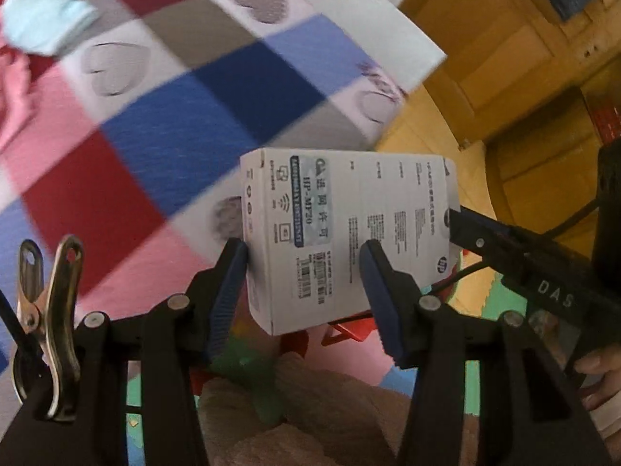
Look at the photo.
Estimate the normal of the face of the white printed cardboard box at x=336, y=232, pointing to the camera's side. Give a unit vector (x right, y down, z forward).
x=0.48, y=0.02, z=-0.88

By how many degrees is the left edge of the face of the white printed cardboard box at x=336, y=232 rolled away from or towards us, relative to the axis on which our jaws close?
26° towards us.

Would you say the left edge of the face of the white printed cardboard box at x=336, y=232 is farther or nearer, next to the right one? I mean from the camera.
Nearer.

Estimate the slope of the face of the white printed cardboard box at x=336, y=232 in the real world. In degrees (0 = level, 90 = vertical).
14°.

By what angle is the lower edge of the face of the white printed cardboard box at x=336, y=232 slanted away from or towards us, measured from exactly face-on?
1° away from us.

